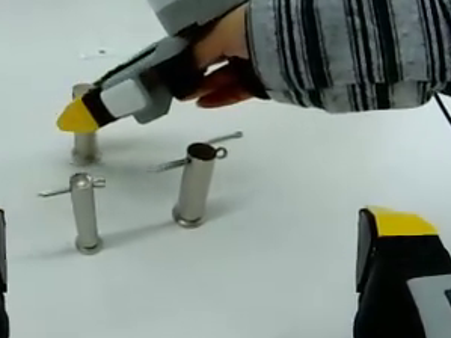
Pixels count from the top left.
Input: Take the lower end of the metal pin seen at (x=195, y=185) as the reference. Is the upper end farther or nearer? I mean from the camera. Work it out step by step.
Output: Ends: upper (x=204, y=143); lower (x=185, y=226)
Axis, lower to upper (right, down, forward): x=0.20, y=-0.76, z=-0.61
Result: nearer
